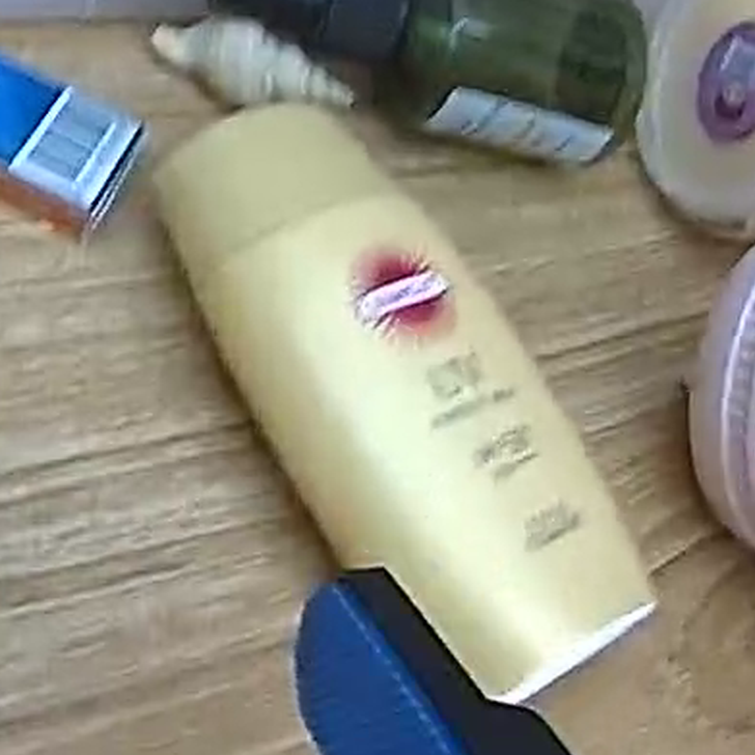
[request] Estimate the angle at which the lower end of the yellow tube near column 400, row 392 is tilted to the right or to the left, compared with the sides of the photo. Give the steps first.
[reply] Ends: lower column 592, row 661; upper column 191, row 132
Result: Right by 37°
